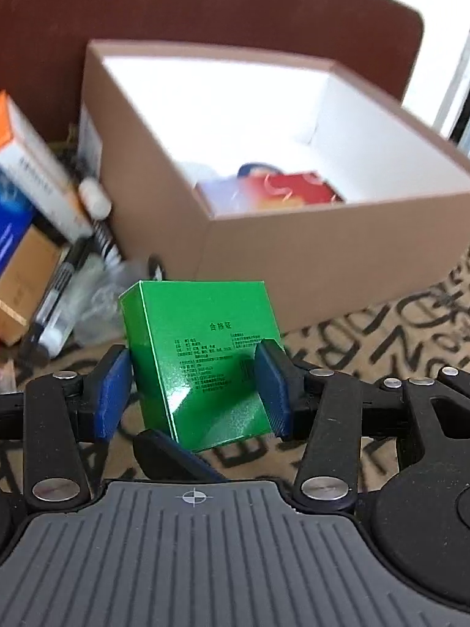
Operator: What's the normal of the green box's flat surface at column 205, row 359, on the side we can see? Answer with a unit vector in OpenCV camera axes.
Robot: (0.51, -0.36, -0.78)
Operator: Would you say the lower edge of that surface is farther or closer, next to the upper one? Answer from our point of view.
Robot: Closer
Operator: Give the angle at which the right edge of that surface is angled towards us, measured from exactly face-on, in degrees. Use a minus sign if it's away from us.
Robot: -29
